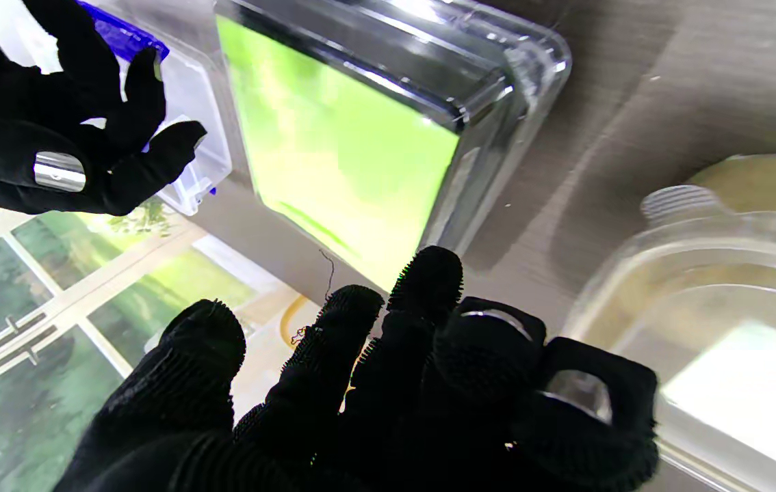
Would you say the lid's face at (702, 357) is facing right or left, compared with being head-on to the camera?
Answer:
Left.
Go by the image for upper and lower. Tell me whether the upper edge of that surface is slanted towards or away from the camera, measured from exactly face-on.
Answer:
Towards.
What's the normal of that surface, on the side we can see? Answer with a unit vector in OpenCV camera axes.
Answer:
[-0.58, 0.56, -0.59]
